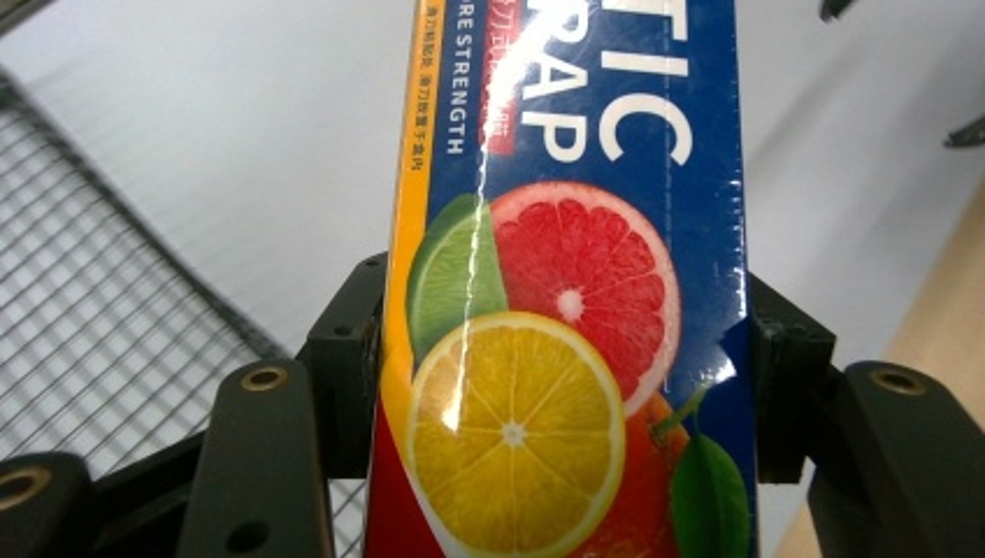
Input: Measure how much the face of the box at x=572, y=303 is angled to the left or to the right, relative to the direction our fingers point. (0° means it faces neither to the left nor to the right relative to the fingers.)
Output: 0 deg
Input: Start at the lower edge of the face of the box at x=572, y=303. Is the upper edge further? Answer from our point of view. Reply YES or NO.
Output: YES
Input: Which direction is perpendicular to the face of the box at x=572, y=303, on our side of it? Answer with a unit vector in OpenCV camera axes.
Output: [0.00, -0.23, -0.97]
